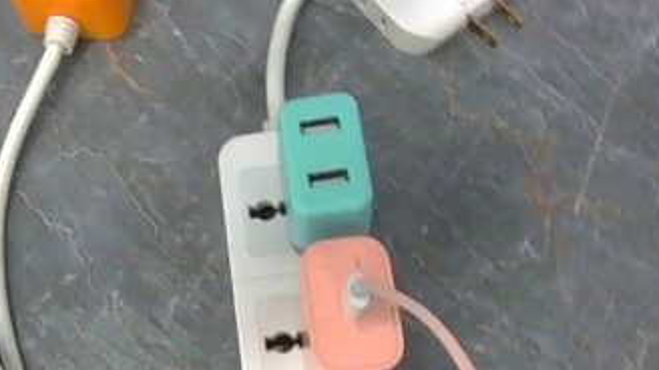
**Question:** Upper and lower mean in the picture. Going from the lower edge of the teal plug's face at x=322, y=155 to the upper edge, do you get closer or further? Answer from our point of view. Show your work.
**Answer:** Normal (right, down, forward): [0.01, -0.37, -0.93]
Result: Further

